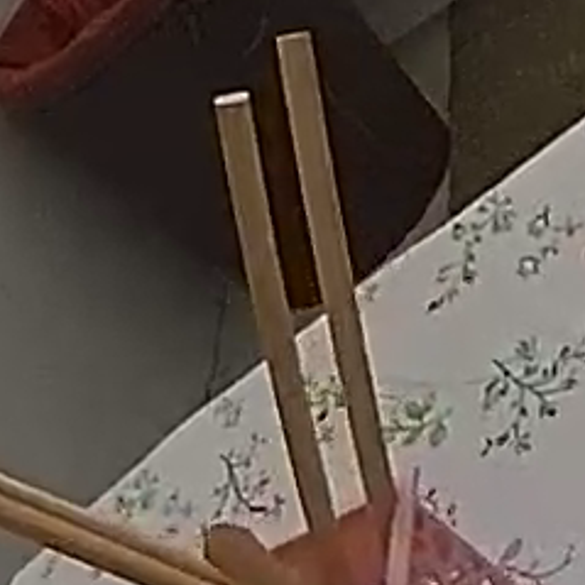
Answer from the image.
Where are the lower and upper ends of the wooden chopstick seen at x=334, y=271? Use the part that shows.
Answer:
x=383, y=510 and x=293, y=31
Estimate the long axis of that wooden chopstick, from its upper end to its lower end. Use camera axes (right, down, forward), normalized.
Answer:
[0.20, 0.96, 0.22]
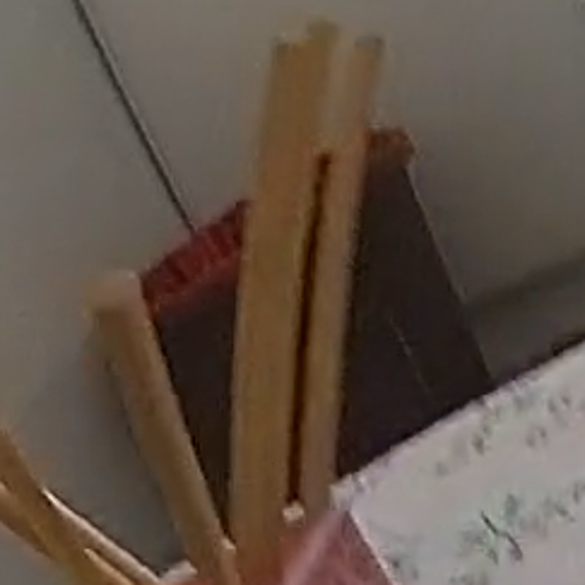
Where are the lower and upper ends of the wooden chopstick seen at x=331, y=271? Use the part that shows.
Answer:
x=315, y=510 and x=365, y=34
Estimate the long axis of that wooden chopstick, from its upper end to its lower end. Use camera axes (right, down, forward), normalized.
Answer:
[-0.02, 1.00, -0.05]
